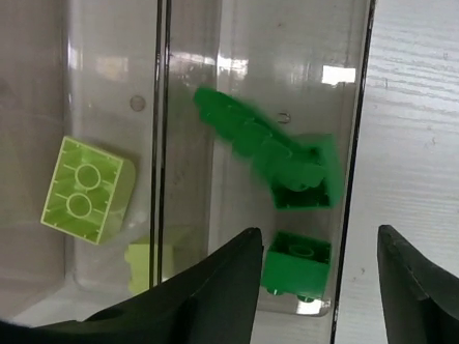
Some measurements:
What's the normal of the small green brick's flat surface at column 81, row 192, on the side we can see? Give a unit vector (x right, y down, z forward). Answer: [-0.22, 0.15, -0.96]
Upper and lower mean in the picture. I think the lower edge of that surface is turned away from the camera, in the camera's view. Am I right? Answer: Yes
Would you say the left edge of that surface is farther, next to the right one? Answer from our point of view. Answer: Yes
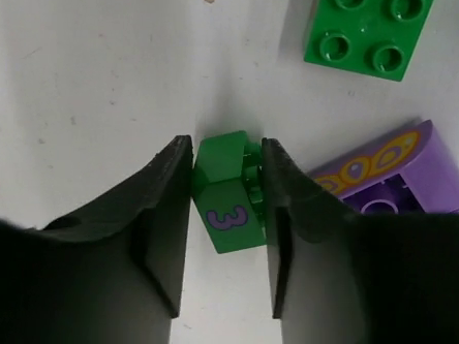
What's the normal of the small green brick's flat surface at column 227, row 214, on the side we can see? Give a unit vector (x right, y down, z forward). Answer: [-0.10, 0.63, -0.77]
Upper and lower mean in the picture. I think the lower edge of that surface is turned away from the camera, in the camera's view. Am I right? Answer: Yes
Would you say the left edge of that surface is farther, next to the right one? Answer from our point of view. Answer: Yes
